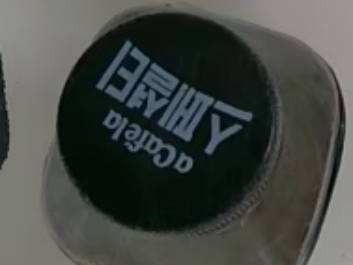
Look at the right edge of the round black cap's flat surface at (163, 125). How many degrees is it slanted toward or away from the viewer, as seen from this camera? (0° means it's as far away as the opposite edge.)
8° toward the viewer
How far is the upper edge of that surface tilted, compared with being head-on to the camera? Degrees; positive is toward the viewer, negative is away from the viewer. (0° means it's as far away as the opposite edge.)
-4
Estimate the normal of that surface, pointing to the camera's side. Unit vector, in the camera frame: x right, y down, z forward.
(-0.12, -0.06, -0.99)
